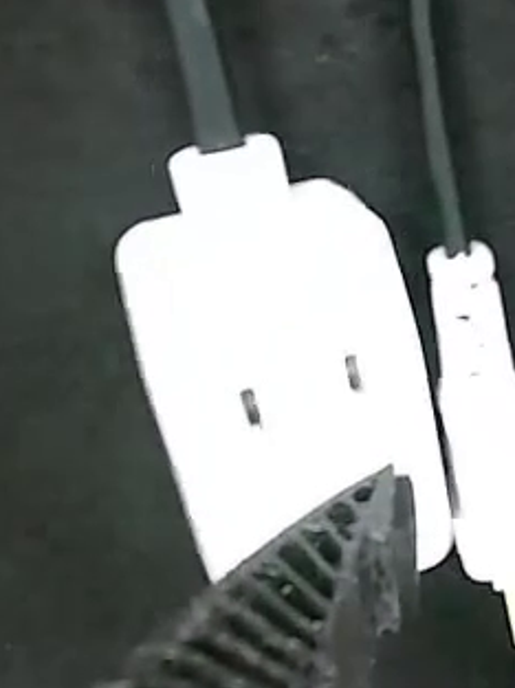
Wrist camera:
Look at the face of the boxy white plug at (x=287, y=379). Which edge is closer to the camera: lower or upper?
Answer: Upper.
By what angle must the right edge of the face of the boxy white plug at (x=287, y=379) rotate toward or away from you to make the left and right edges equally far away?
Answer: Turn it 3 degrees away from me.
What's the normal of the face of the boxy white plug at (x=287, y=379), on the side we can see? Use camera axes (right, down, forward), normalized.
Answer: (-0.08, 0.33, -0.94)
